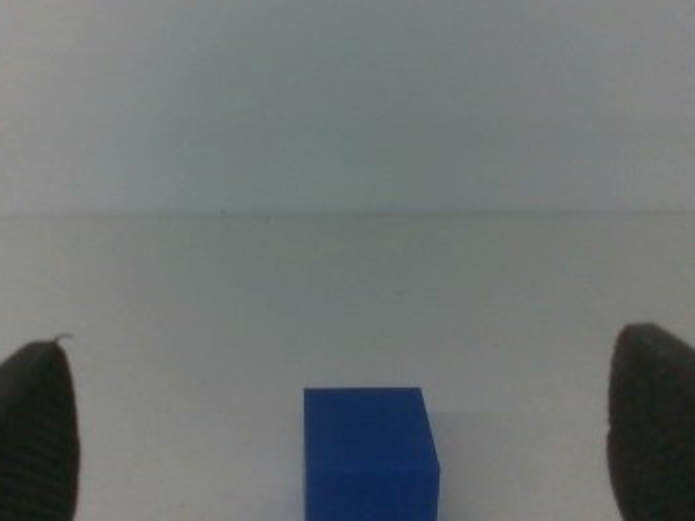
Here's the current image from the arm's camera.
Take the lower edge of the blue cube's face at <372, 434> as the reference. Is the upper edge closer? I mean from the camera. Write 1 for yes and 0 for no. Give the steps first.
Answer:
Normal (right, down, forward): (0.01, -0.87, -0.50)
Result: 0
